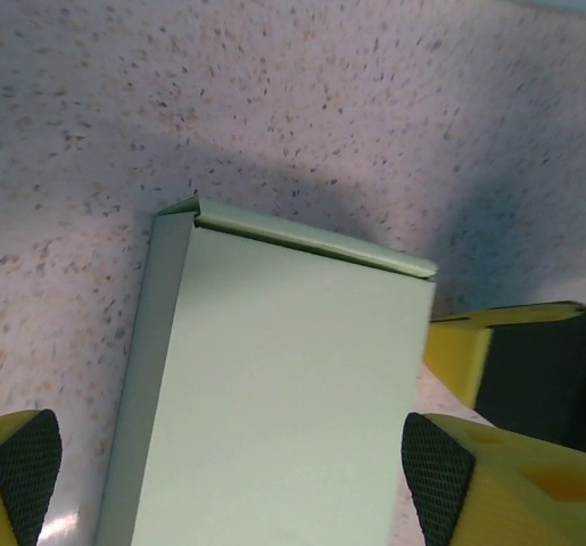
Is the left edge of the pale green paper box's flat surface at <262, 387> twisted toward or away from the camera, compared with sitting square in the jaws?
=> Toward the camera.
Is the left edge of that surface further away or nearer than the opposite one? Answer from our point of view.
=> Nearer.
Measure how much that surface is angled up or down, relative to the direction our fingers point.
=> 23° up.
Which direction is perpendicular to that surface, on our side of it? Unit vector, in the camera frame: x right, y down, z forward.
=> [0.52, 0.06, -0.85]
